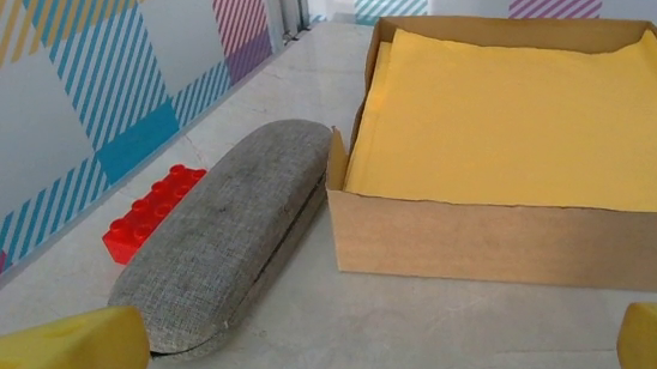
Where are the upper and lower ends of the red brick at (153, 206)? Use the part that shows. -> (197, 162) and (106, 255)
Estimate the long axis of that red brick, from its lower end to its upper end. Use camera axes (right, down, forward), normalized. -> x=0.41, y=-0.65, z=0.64
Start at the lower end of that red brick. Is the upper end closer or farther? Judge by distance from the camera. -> Farther.
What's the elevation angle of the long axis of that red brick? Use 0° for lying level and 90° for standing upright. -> 2 degrees.
